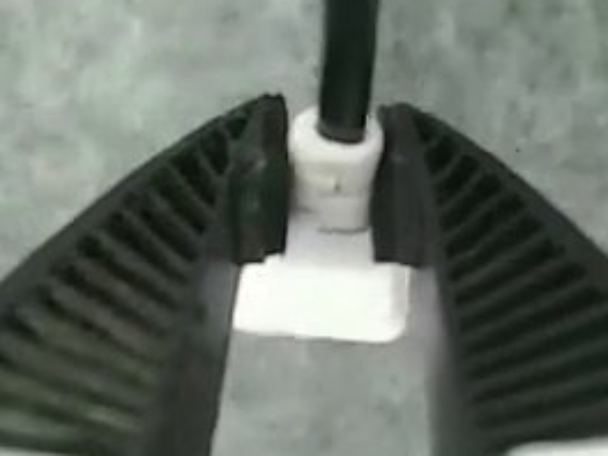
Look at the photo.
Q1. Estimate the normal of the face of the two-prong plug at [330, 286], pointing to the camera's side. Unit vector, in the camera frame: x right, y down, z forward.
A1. (-0.07, 0.46, -0.89)

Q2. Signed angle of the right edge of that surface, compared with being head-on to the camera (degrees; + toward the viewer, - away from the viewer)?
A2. 3

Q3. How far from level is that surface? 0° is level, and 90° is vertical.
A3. 1°

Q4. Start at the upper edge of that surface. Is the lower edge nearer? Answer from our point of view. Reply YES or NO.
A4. NO

